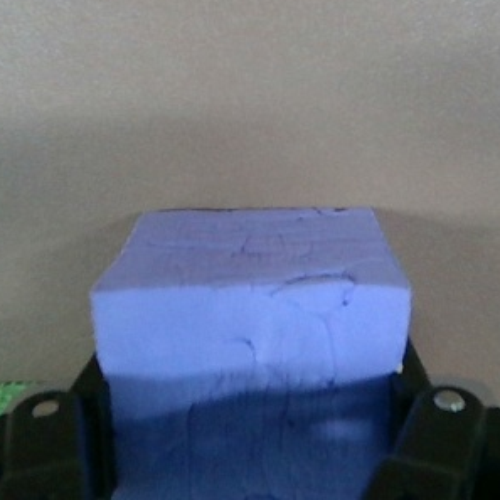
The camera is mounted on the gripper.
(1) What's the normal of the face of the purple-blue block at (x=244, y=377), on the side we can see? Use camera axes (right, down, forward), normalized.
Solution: x=-0.05, y=0.34, z=-0.94
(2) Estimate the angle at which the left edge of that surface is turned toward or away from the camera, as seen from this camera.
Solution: Away from the camera by 3 degrees
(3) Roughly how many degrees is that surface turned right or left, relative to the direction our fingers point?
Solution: Right by 1 degree
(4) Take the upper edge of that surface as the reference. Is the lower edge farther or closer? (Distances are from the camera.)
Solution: Farther
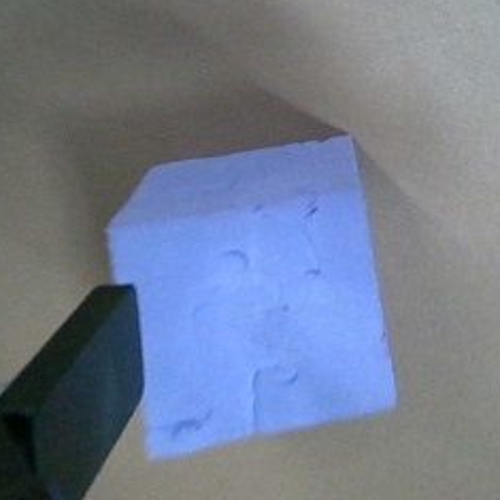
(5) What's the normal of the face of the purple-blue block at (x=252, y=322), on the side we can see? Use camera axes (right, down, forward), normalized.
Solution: x=-0.07, y=0.35, z=-0.93
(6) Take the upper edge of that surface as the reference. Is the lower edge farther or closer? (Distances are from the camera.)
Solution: Farther
